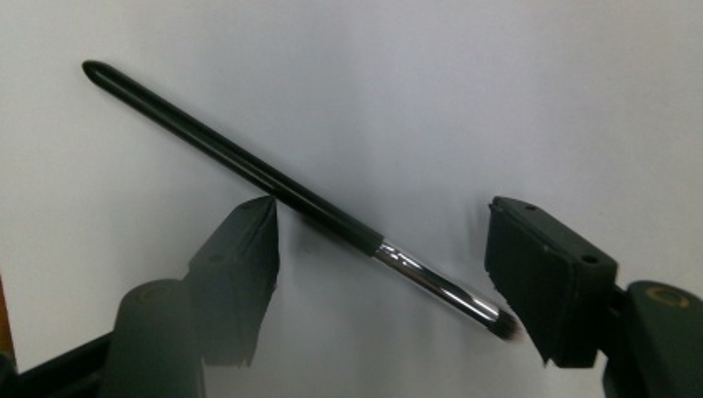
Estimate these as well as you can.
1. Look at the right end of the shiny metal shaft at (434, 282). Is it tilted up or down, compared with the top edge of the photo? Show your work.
Ends: right (496, 320); left (378, 248)
Result: down
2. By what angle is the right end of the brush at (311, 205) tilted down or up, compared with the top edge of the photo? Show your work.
Ends: right (515, 333); left (83, 63)
Result: 32 degrees down
